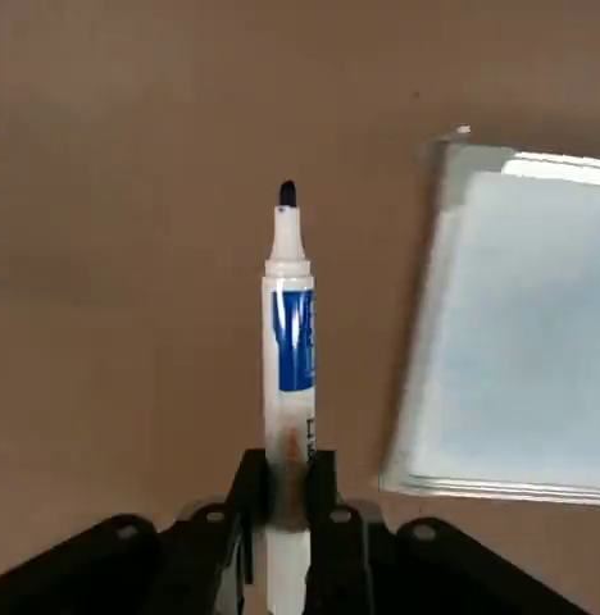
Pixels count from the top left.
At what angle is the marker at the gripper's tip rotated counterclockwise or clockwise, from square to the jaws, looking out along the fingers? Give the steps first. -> Ends: upper (287, 181); lower (289, 614)
Axis, lower to upper (right, down, forward): x=0.00, y=-1.00, z=-0.03
Fingers: x=0.05, y=-0.11, z=0.99
Result: 0°.
